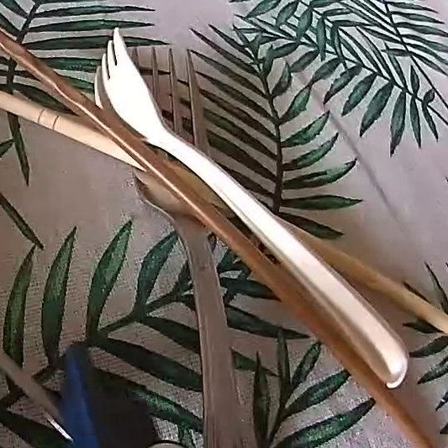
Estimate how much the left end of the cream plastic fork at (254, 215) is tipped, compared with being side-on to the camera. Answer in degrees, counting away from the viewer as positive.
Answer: 6
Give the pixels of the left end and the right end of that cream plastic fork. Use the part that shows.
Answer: (84, 67) and (405, 378)
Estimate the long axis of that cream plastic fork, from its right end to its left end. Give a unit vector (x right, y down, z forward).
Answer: [-0.72, -0.68, 0.11]
